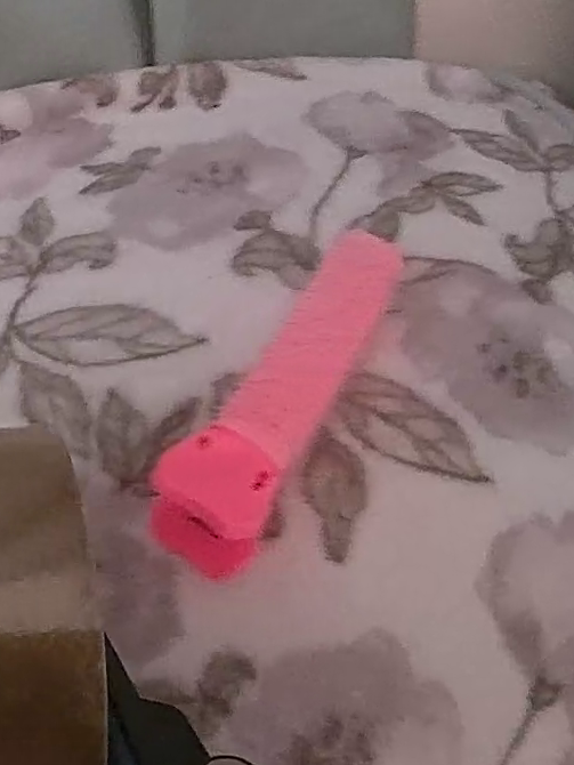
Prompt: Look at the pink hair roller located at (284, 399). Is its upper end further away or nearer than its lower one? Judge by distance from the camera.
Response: further away

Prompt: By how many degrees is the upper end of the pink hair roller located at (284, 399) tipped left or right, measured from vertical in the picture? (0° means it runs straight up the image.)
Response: 33° right

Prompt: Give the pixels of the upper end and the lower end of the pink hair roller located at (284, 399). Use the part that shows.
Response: (381, 236) and (173, 556)

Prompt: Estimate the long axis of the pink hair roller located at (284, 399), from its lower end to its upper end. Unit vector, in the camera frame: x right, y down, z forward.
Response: (0.47, -0.67, 0.58)

